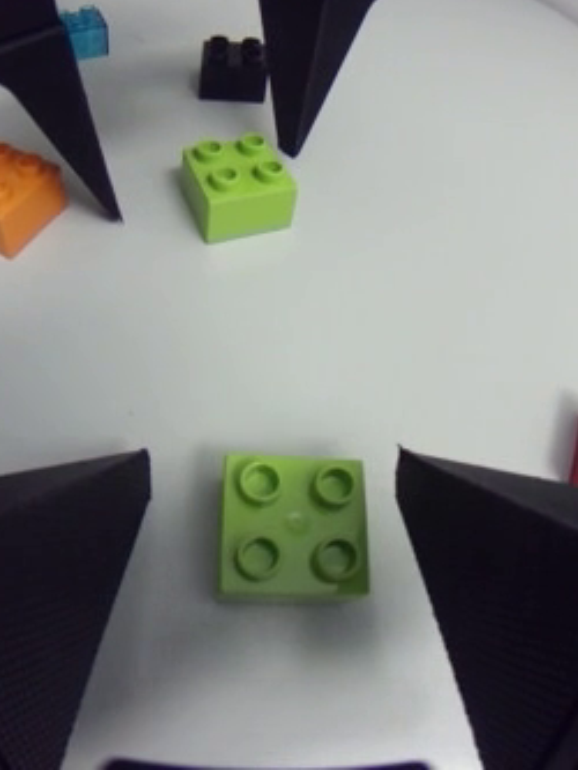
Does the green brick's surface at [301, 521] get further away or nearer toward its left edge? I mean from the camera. Nearer
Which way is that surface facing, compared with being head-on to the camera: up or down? Up
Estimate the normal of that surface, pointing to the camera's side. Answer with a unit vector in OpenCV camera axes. (0.15, -0.49, -0.86)
